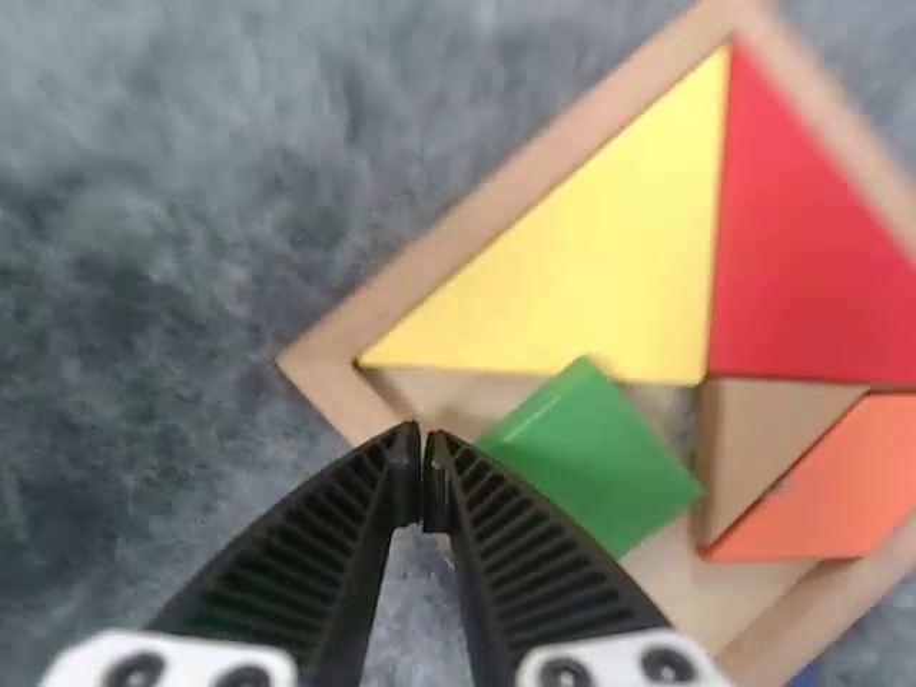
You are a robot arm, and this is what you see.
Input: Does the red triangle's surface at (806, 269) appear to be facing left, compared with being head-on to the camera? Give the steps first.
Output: Normal (right, down, forward): [0.10, 0.04, -0.99]
Result: nope
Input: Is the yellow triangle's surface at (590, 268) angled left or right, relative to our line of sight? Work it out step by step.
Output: Normal (right, down, forward): [0.09, 0.04, -1.00]
Result: right
